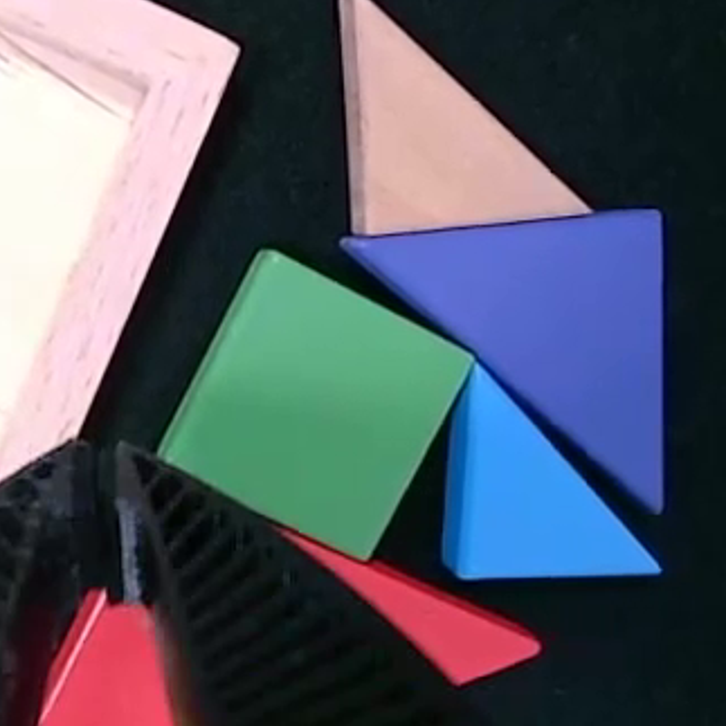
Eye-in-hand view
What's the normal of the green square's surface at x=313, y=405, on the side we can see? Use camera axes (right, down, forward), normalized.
x=0.30, y=0.13, z=-0.94
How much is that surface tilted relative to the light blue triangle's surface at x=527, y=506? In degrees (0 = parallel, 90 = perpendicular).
2°
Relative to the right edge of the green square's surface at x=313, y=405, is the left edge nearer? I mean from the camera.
Yes
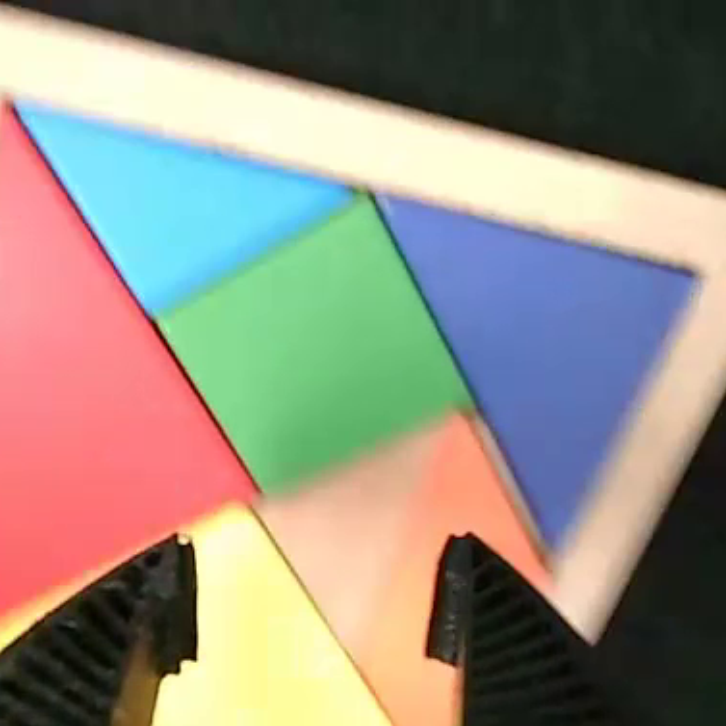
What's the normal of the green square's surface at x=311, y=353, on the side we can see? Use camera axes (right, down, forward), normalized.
x=0.06, y=0.27, z=-0.96
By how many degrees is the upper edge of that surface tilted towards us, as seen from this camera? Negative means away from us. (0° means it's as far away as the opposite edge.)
15
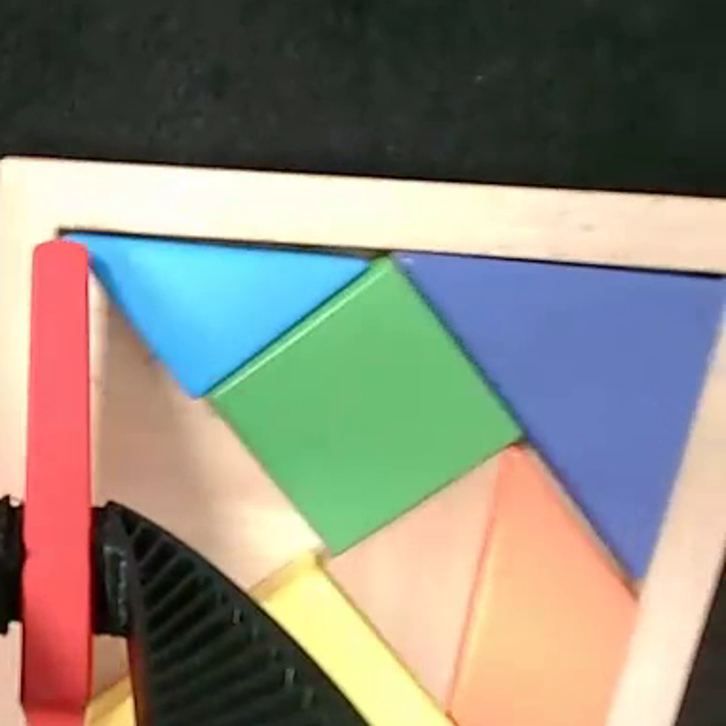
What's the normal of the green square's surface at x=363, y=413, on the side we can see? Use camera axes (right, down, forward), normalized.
x=0.11, y=0.18, z=-0.98
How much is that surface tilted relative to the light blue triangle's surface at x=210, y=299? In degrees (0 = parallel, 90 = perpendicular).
2°
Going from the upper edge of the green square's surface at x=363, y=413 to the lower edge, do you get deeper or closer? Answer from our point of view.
Deeper
